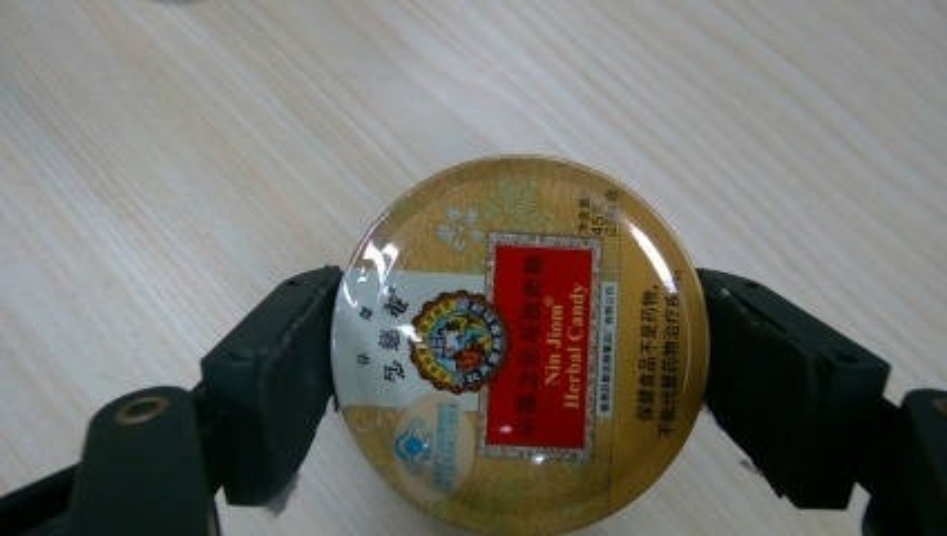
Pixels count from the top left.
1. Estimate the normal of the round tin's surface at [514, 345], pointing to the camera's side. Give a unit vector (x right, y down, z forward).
[0.05, -0.03, -1.00]
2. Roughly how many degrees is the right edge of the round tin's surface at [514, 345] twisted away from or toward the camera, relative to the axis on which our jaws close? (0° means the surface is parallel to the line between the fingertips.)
Away from the camera by 3°
